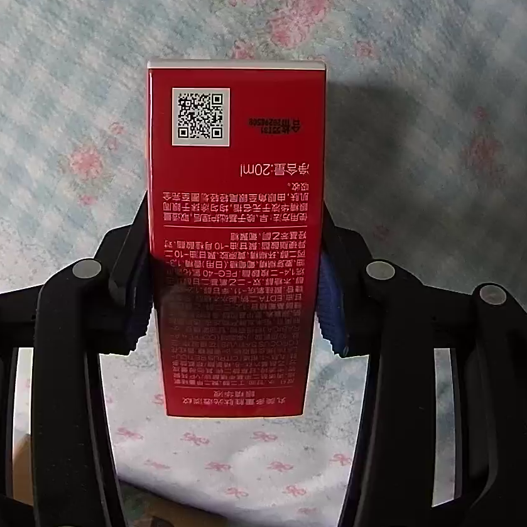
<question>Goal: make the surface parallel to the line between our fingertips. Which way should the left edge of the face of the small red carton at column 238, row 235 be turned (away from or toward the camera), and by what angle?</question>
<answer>turn it 2 degrees toward the camera</answer>
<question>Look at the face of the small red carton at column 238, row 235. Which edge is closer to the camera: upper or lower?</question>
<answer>upper</answer>
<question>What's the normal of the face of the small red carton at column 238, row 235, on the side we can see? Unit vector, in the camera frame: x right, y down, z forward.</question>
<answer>[0.05, 0.37, -0.93]</answer>
